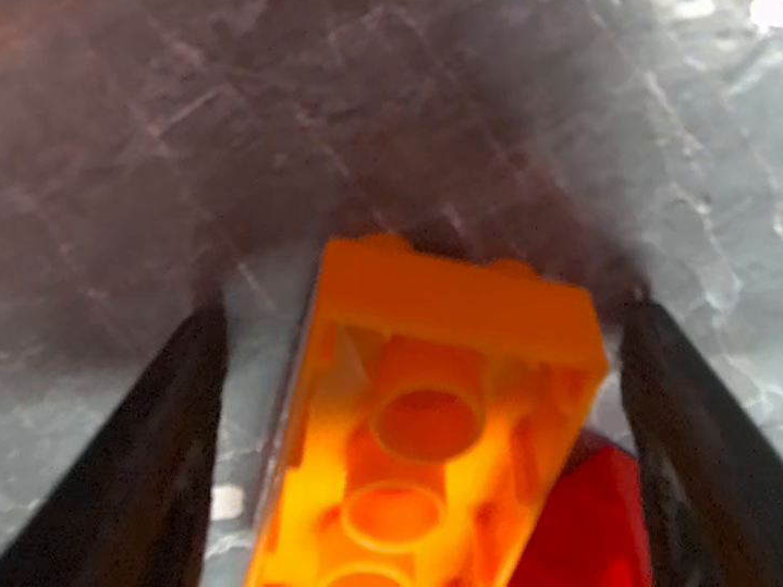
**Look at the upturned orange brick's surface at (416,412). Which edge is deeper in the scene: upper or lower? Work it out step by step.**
Normal (right, down, forward): (0.00, 0.74, -0.67)
Result: lower

